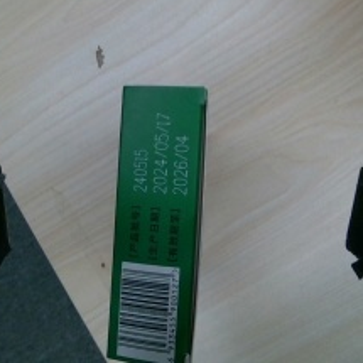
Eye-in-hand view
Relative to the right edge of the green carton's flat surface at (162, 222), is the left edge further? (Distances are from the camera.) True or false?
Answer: True
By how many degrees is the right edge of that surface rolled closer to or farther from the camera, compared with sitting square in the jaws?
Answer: 12° closer to the camera
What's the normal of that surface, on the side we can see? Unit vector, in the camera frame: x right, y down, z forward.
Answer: (-0.11, 0.03, -0.99)
